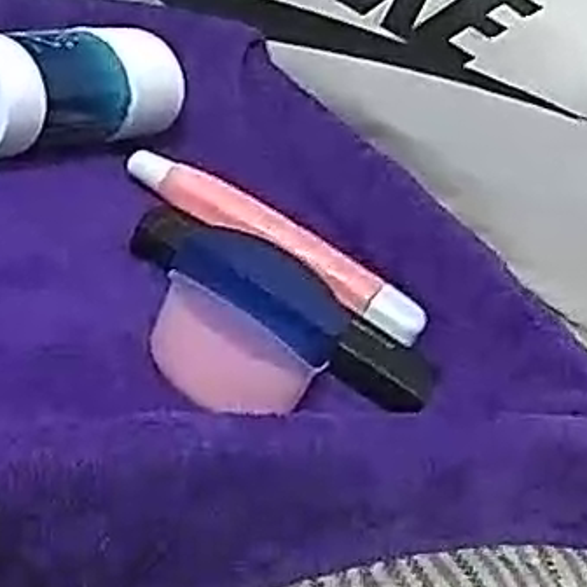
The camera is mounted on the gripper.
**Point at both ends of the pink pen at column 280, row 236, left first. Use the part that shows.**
column 129, row 154 and column 424, row 329

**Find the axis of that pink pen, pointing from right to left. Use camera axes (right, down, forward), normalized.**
x=-0.84, y=-0.51, z=0.17

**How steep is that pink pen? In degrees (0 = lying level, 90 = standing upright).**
0 degrees

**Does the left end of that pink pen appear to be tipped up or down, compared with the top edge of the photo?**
up

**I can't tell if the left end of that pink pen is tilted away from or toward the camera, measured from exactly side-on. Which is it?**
away

